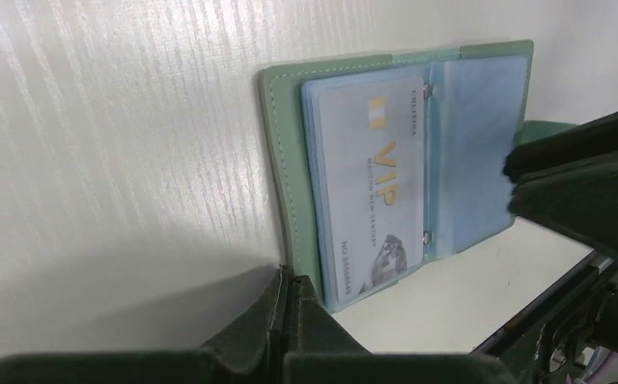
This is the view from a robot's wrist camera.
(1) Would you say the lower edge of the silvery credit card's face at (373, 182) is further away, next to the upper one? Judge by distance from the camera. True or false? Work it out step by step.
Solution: Normal (right, down, forward): x=0.56, y=0.16, z=-0.81
Result: True.
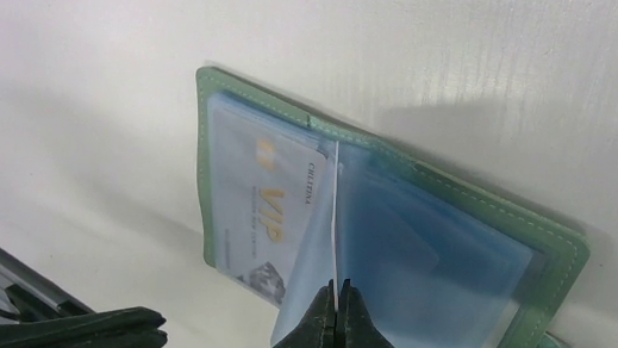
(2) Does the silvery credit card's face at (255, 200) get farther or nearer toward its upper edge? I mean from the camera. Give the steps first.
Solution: Normal (right, down, forward): x=-0.67, y=0.31, z=-0.67
Result: Nearer.
